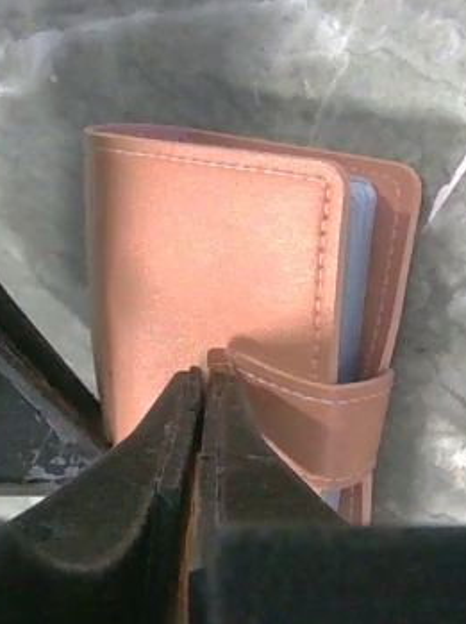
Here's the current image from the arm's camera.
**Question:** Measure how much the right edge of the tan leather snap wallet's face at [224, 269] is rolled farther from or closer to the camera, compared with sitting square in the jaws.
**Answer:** Closer to the camera by 34 degrees.

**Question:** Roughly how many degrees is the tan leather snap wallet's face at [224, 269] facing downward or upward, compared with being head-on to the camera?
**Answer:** Downward by 10 degrees.

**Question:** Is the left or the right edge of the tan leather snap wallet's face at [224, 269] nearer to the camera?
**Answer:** The right edge.

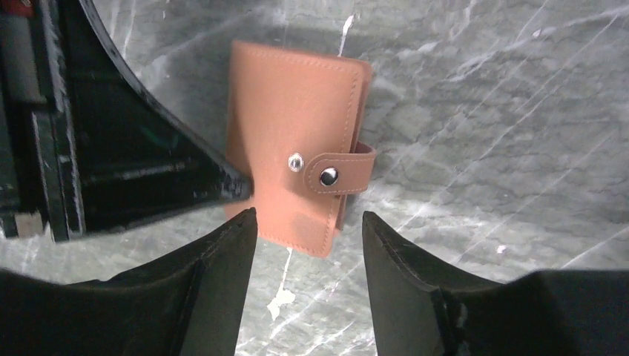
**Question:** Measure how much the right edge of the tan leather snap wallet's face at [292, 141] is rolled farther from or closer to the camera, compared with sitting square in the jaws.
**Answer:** Closer to the camera by 20 degrees.

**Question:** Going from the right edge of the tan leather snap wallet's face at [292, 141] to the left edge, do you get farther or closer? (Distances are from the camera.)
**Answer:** Farther.

